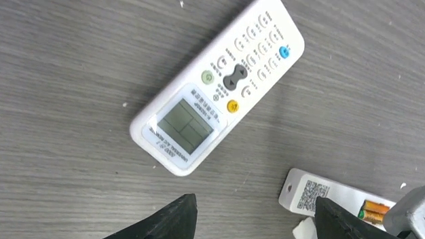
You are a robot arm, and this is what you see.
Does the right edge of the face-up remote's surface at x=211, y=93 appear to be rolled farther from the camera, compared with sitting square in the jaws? yes
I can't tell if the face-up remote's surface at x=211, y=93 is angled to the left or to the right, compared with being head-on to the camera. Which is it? to the right
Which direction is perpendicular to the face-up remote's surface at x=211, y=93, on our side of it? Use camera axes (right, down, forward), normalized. x=0.34, y=0.14, z=-0.93
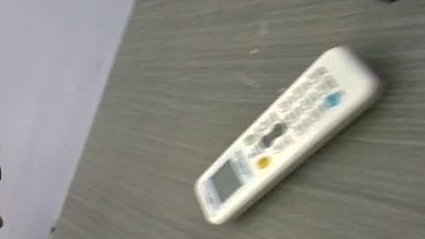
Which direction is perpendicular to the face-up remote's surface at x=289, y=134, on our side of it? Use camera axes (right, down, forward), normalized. x=-0.73, y=-0.31, z=-0.60
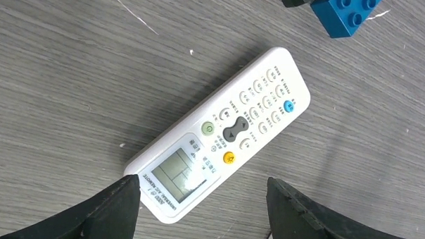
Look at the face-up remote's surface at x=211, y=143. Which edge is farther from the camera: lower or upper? the lower edge
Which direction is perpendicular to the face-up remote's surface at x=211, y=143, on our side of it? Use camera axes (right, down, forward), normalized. x=0.37, y=0.16, z=-0.91
